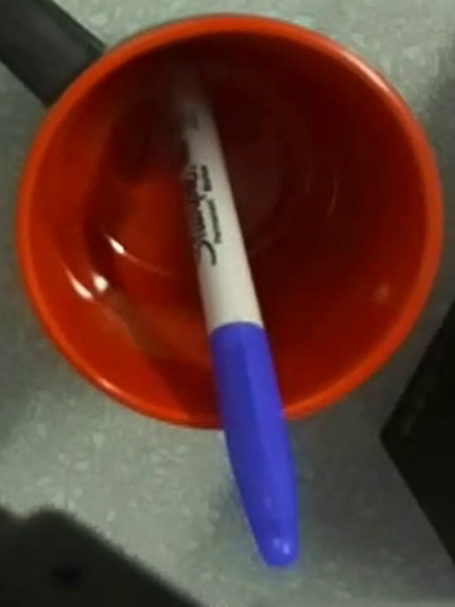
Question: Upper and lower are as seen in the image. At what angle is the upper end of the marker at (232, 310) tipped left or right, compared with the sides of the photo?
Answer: 11 degrees left

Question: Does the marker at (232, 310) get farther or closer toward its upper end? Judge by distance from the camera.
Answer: Farther

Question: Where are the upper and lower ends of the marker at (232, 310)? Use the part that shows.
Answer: (186, 68) and (279, 566)

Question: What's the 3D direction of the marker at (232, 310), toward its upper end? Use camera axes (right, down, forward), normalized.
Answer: x=-0.15, y=-0.85, z=0.50

